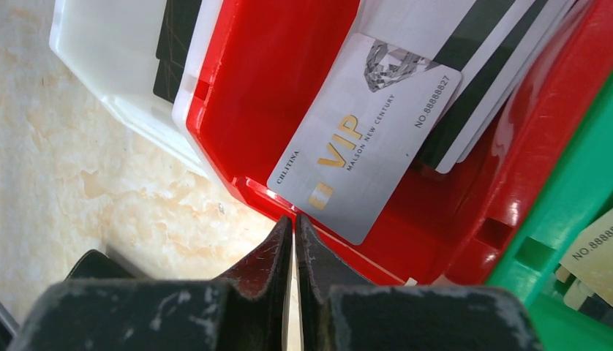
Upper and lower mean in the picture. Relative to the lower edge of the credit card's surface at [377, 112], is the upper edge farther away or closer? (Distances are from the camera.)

Farther away

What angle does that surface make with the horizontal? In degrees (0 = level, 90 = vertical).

17°

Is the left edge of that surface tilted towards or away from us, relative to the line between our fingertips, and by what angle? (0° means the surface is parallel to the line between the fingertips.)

17° away

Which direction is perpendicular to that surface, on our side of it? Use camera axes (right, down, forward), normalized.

[-0.27, -0.16, -0.95]

